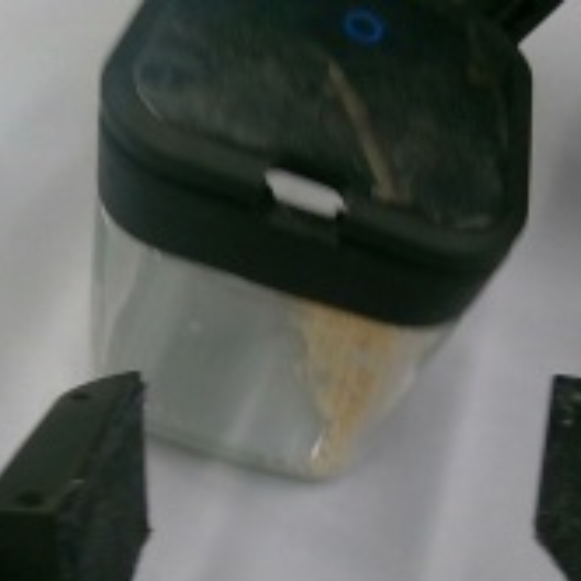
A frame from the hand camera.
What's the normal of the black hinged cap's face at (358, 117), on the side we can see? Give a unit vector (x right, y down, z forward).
[0.24, -0.59, -0.77]
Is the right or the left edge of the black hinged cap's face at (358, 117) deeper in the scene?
The right edge.
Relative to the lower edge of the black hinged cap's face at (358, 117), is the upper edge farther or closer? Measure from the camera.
Farther.
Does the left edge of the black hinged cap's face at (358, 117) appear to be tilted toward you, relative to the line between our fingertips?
Yes.
